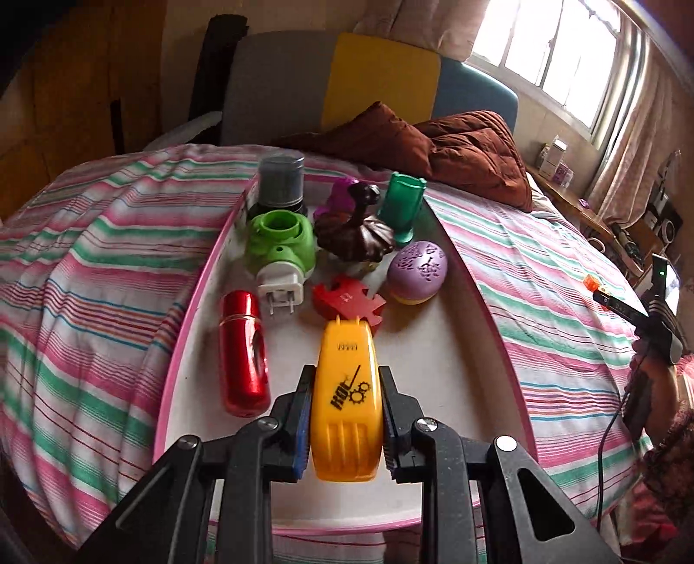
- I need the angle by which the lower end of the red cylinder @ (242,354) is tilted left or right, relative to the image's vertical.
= right by 4°
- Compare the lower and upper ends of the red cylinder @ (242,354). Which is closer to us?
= the lower end
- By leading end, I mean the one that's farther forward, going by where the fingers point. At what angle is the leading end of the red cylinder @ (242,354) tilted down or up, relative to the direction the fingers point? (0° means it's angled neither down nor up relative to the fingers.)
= up by 40°
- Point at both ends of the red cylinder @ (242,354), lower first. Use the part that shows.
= (248,417) and (239,290)
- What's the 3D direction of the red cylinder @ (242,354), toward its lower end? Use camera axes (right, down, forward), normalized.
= [0.25, 0.75, -0.61]
